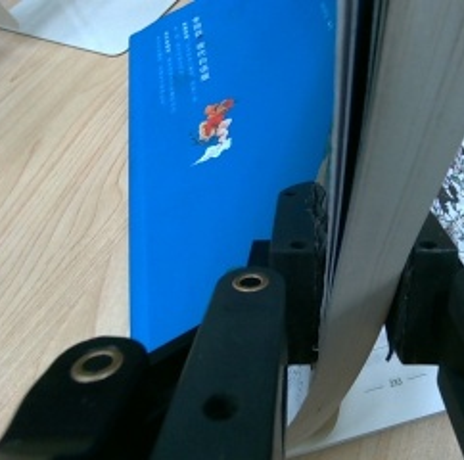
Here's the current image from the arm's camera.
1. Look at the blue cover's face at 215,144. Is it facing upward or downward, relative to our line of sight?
upward
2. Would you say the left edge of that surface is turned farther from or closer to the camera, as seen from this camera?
farther from the camera
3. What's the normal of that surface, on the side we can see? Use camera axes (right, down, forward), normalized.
[-0.49, -0.43, -0.76]
